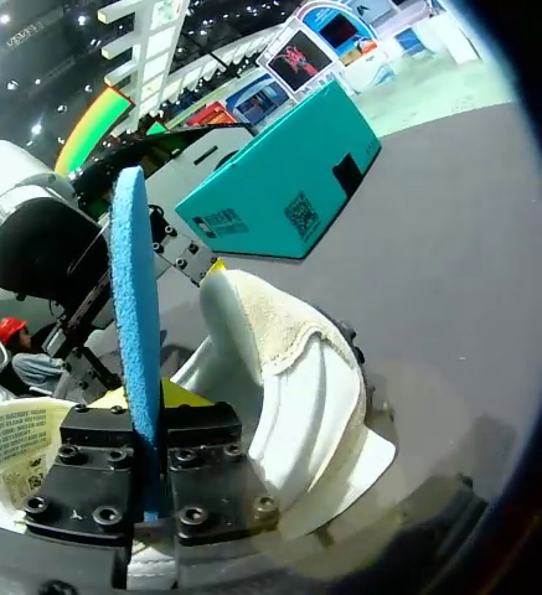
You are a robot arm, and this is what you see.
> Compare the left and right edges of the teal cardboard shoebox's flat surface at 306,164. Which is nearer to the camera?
left
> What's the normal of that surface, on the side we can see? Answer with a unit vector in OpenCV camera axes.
(0.52, 0.19, -0.83)
